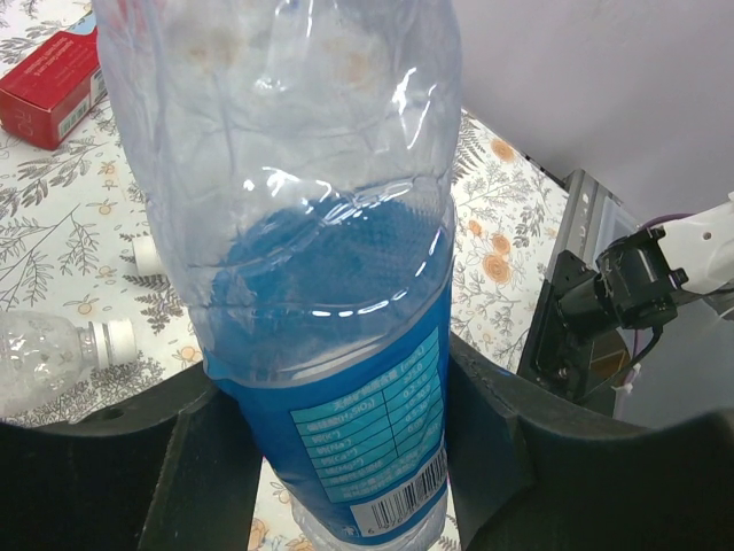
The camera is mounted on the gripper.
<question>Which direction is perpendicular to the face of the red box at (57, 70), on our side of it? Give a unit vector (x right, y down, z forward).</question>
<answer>[0.47, -0.41, -0.78]</answer>
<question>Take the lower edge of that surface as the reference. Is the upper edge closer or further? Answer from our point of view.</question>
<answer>further</answer>
